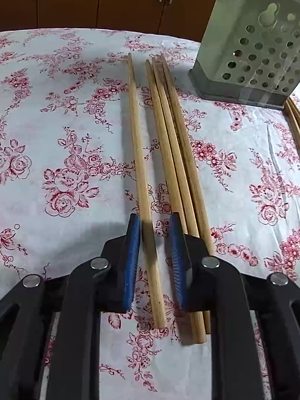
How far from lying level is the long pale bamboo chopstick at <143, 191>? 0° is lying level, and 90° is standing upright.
0 deg

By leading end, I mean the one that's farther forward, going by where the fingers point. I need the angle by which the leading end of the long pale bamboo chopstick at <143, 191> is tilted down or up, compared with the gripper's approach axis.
40 deg up

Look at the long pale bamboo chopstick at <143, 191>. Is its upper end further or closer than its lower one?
further

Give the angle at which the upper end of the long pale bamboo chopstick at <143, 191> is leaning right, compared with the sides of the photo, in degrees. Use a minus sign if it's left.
-7

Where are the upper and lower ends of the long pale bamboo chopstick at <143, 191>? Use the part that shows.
<128, 53> and <161, 328>

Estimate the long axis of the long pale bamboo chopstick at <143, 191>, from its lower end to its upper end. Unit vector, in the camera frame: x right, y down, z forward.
(-0.12, -0.90, 0.43)

